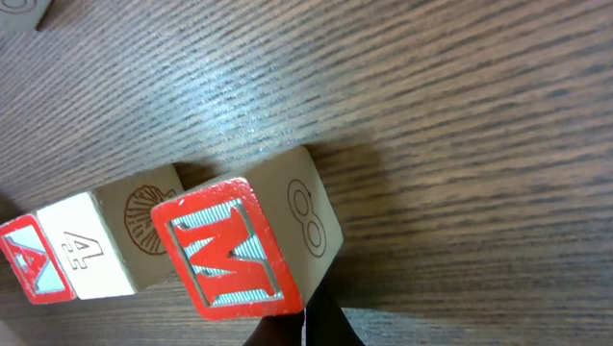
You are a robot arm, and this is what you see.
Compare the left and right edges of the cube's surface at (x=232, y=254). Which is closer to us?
right
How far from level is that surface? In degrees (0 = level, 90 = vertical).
3 degrees
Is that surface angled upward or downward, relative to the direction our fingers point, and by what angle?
9 degrees up
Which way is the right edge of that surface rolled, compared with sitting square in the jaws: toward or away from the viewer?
toward
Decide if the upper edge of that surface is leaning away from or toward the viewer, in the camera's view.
toward
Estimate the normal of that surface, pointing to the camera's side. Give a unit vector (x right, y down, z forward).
[-0.33, 0.25, -0.91]
